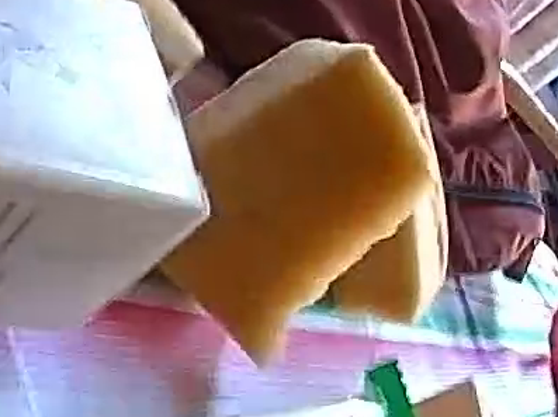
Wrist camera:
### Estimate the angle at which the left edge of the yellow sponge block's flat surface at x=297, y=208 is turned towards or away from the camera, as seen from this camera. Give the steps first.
Normal (right, down, forward): (-0.03, 0.28, -0.96)
Result: 1 deg away

